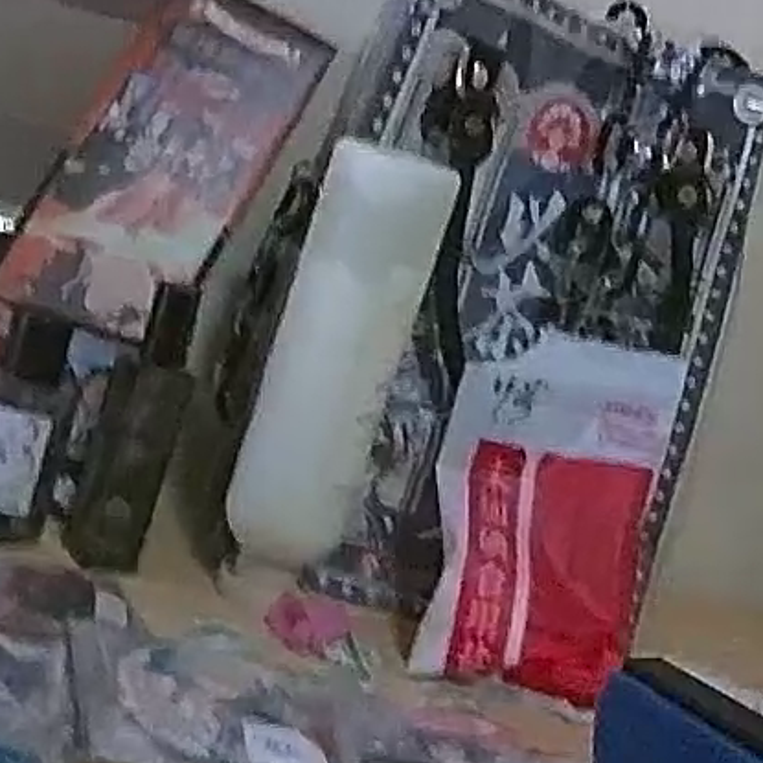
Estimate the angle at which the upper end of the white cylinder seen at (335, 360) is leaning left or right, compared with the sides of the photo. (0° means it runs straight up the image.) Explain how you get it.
Ends: upper (398, 147); lower (269, 571)
Result: 17° right

